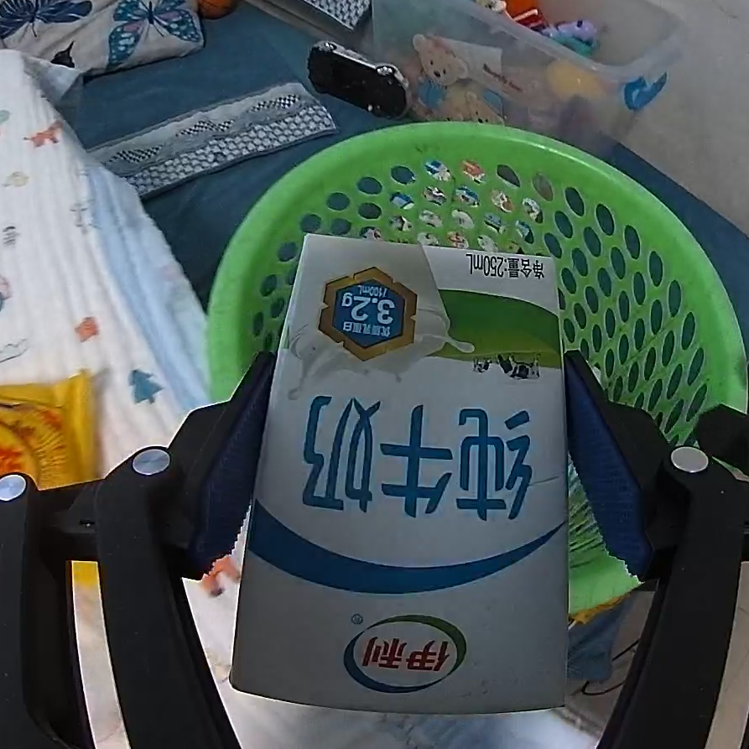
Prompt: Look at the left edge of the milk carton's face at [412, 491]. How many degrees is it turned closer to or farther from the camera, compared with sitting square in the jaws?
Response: 2 deg closer to the camera.

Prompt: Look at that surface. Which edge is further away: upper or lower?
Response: The upper edge.

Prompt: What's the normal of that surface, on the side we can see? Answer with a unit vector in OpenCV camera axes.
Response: x=-0.01, y=-0.39, z=-0.92

